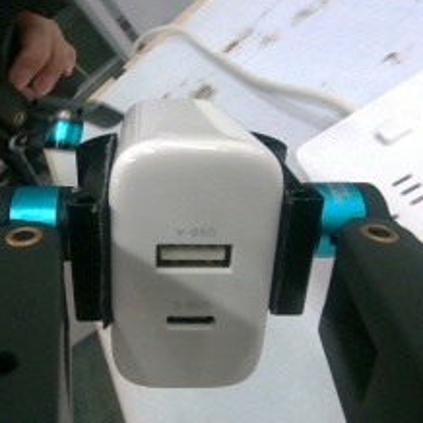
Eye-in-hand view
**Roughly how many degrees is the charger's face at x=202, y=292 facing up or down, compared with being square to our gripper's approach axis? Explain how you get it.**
Normal (right, down, forward): [0.13, 0.38, -0.92]
Fingers: [-0.15, -0.36, 0.92]
Result: 1 deg down

